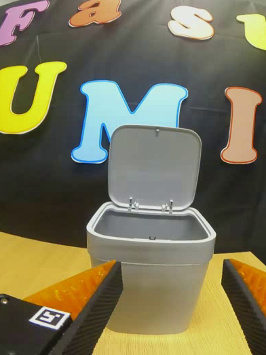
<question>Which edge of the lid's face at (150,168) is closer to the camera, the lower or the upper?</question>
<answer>upper</answer>
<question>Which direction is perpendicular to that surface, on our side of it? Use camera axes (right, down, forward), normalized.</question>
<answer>[-0.04, 0.25, -0.97]</answer>
